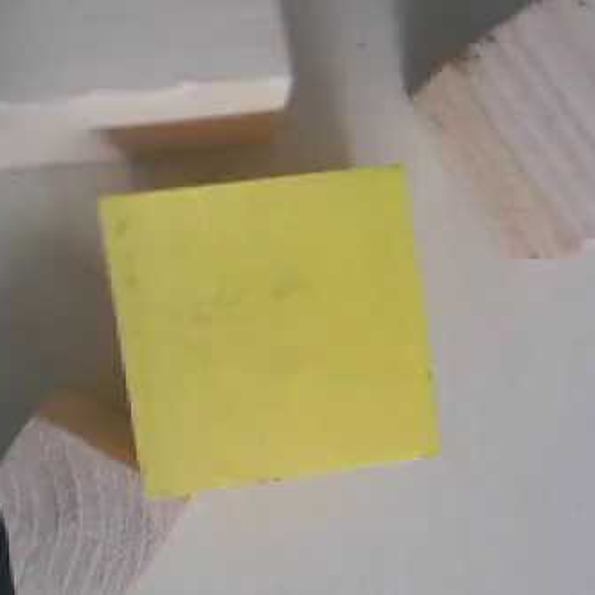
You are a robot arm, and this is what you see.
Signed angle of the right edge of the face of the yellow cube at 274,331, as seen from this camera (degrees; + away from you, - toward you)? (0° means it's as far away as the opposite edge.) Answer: 3
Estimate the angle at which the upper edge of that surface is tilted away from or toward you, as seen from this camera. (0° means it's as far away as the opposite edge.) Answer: Toward me by 4 degrees
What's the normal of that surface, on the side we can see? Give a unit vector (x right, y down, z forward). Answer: [0.08, 0.03, -1.00]
